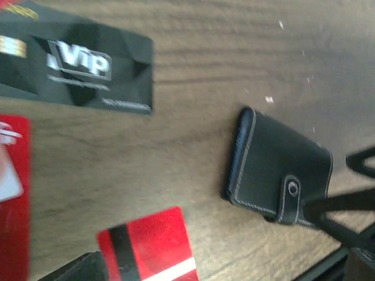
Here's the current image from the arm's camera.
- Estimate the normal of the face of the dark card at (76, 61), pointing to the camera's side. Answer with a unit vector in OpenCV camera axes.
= (0.44, -0.17, -0.88)
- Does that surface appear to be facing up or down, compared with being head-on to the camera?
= Up
